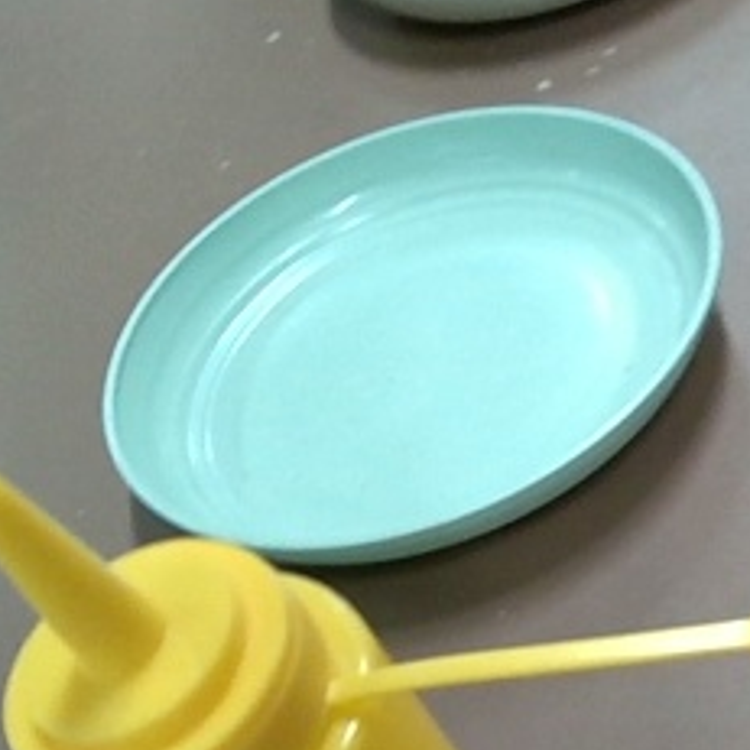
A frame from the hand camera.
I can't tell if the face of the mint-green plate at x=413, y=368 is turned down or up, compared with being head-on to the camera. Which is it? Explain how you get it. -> Normal (right, down, forward): [-0.36, -0.72, -0.60]
Result: up
